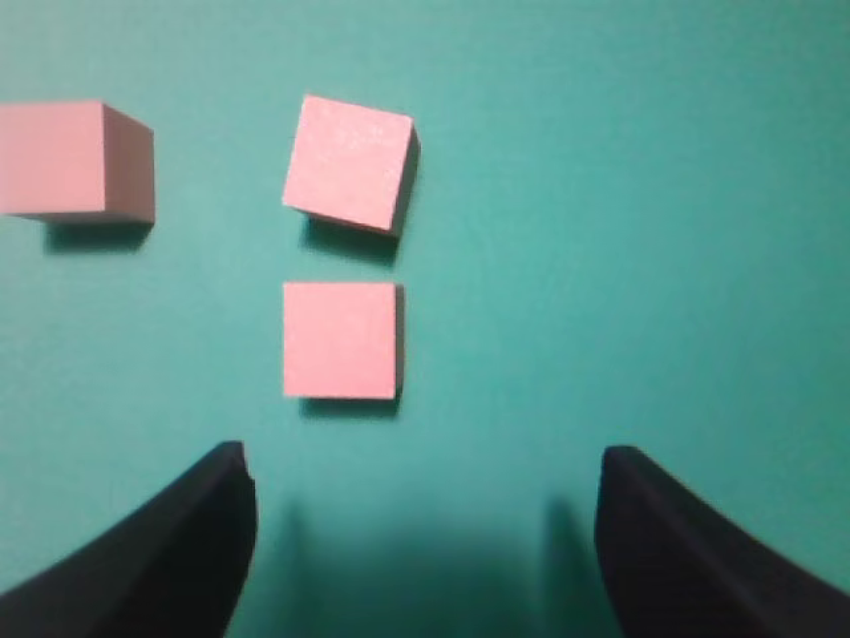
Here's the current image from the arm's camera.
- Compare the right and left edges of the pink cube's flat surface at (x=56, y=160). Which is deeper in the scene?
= The left edge.
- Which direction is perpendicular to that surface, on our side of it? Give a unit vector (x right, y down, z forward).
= (-0.08, 0.06, -0.99)
